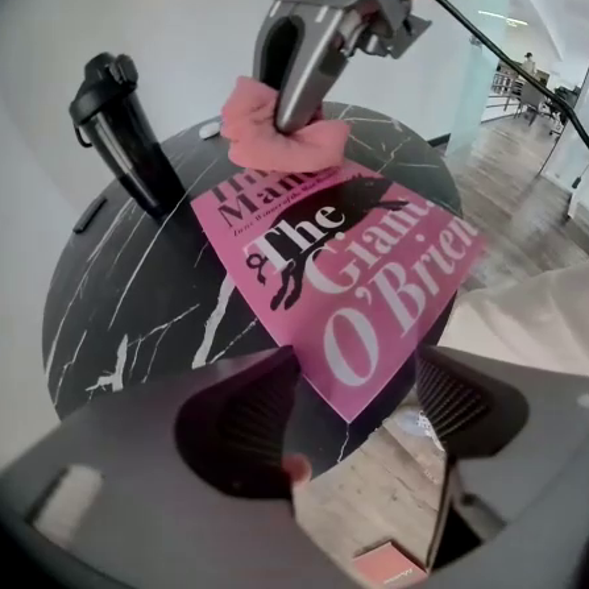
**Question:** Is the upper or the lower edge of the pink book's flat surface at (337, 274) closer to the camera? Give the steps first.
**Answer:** Normal (right, down, forward): x=-0.27, y=-0.39, z=-0.88
Result: lower

